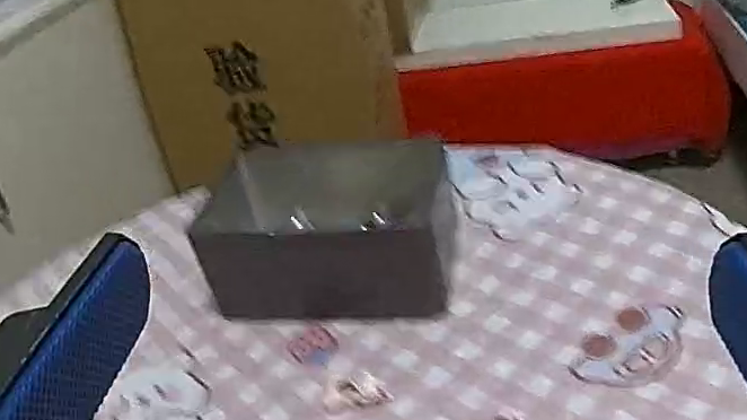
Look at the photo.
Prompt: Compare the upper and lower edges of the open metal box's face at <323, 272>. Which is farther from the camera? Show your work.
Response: Normal (right, down, forward): [-0.17, 0.56, -0.81]
Result: lower

